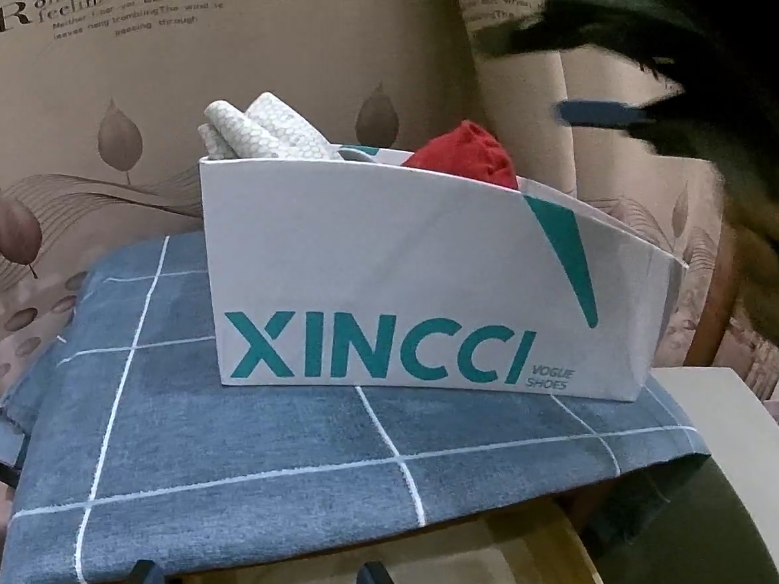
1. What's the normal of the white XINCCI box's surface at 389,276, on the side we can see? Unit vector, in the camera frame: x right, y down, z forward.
x=0.20, y=0.43, z=-0.88
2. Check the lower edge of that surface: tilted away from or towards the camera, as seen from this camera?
Away from the camera
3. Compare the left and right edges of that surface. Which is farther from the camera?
The right edge
